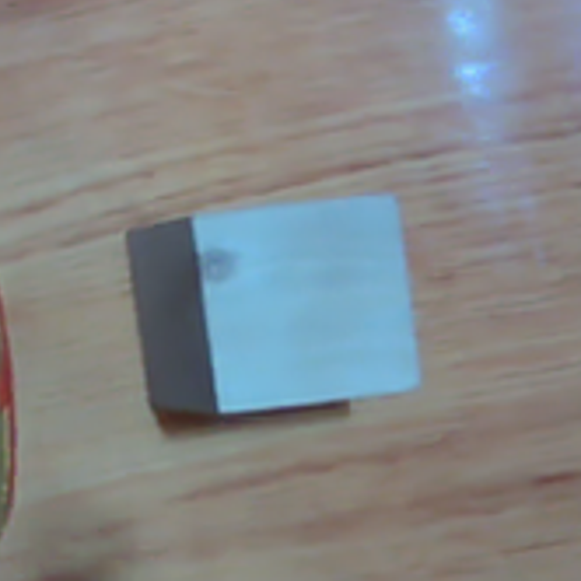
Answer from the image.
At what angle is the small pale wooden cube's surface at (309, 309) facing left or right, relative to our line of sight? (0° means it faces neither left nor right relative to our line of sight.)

right by 25 degrees

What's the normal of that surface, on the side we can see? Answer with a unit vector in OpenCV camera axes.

[0.41, -0.04, -0.91]

